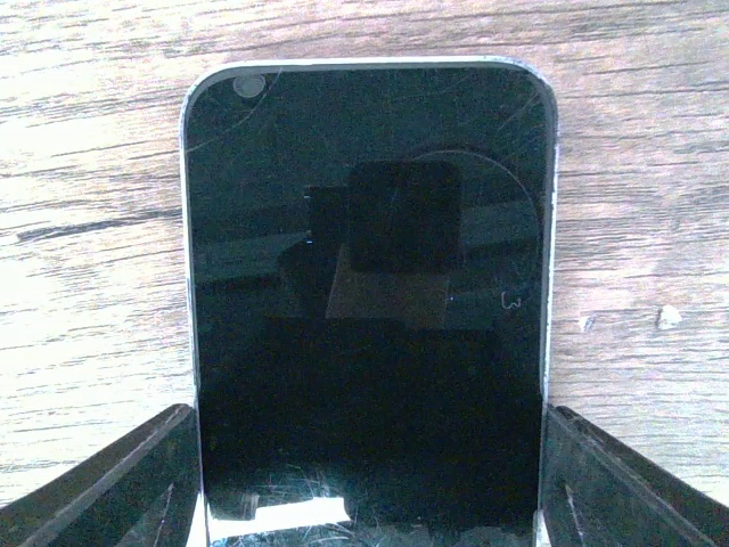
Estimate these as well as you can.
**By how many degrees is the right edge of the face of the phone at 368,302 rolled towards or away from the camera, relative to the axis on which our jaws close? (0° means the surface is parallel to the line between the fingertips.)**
Towards by 1°

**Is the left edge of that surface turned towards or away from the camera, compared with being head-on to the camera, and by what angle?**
Away by 1°

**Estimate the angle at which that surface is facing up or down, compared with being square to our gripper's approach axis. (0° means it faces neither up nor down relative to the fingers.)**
Up by 18°

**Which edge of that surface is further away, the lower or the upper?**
Lower

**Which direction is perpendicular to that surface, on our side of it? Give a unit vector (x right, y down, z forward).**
[-0.03, 0.12, -0.99]

